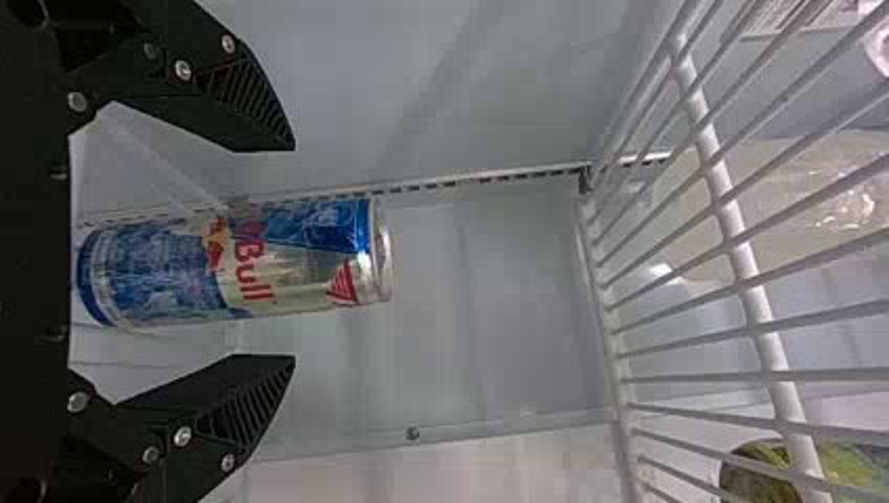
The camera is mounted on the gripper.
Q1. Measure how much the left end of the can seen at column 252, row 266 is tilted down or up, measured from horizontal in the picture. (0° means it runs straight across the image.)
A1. 7 degrees down.

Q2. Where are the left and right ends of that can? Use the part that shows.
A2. column 77, row 288 and column 390, row 249

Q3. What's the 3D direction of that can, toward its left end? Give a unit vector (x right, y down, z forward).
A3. x=-0.99, y=0.12, z=0.03

